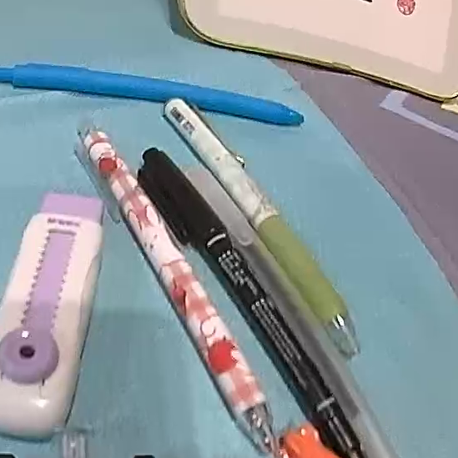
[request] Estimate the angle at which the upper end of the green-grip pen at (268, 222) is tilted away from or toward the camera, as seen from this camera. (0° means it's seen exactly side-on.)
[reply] Away by 31°
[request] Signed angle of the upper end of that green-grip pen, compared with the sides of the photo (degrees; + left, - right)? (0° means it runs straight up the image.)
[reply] 37
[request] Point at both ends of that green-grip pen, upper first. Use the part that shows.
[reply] (168, 101) and (357, 353)
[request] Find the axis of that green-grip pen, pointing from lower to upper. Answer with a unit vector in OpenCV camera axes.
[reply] [-0.50, -0.71, 0.50]
